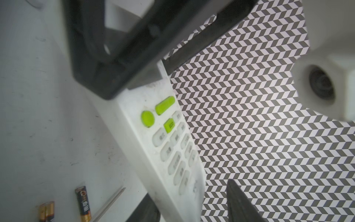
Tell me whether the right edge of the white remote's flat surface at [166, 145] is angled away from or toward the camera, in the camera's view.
Away from the camera.

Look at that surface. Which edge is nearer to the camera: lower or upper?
The lower edge.

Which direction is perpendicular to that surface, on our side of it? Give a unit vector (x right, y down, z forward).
x=0.84, y=-0.30, z=-0.46

